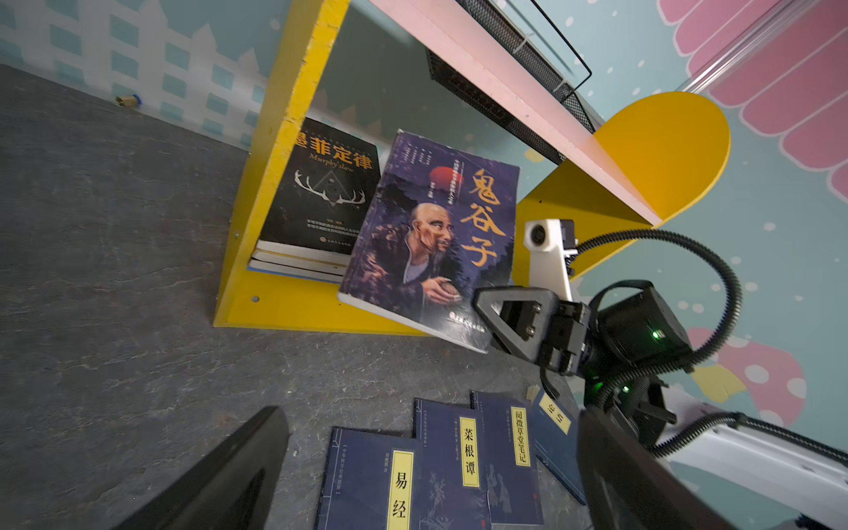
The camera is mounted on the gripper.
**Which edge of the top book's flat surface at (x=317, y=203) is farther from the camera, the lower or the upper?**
upper

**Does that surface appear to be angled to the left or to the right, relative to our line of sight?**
right

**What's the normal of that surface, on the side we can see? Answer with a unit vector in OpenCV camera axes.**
(0.55, -0.50, -0.67)

